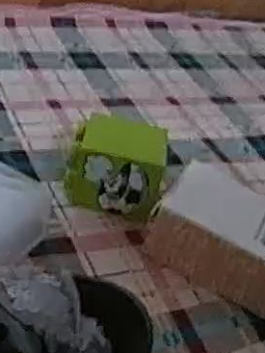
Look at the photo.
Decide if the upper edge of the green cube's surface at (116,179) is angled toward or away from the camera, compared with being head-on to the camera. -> Toward.
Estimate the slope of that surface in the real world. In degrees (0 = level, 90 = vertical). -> 88°.
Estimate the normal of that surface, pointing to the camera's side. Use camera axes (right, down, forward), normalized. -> [-0.10, 0.52, -0.85]
